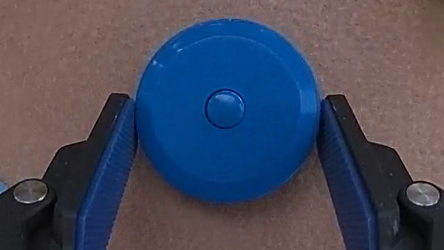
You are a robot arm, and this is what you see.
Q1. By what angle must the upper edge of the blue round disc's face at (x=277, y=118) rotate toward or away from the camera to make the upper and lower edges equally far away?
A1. turn it 2 degrees away from the camera

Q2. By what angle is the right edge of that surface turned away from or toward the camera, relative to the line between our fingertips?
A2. 4 degrees toward

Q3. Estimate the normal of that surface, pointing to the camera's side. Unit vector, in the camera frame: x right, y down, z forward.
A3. [-0.07, 0.05, -1.00]

